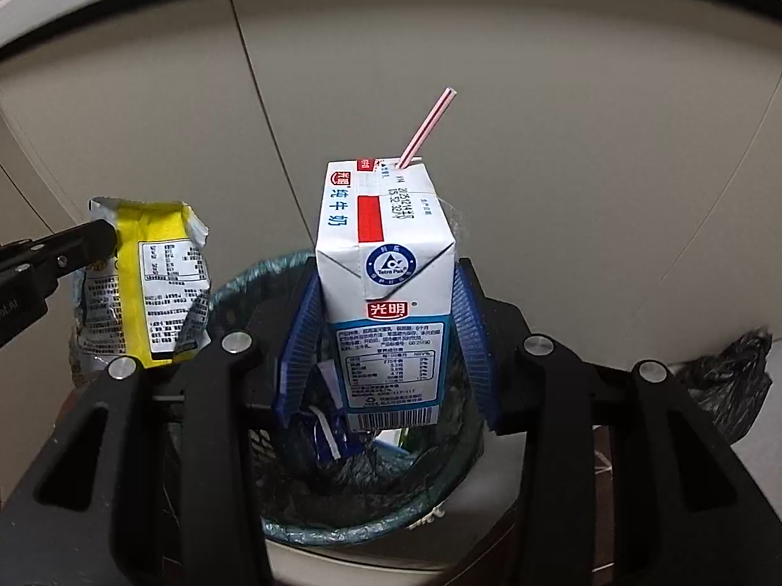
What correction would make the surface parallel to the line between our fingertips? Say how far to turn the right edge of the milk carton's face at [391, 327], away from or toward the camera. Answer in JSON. {"turn": "toward", "degrees": 5}
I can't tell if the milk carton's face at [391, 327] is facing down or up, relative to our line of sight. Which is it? down
